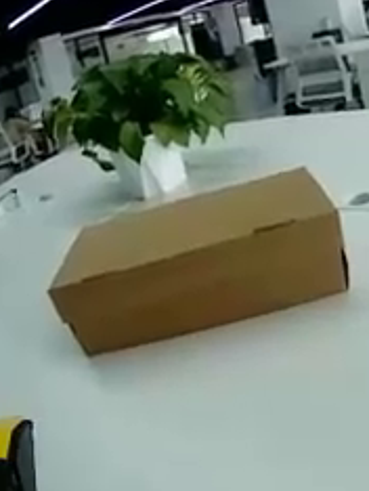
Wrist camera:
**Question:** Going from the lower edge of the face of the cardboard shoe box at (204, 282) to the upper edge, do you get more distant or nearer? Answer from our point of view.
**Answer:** nearer

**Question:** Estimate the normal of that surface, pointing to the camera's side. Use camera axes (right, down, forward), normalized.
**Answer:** [-0.04, 0.45, -0.89]

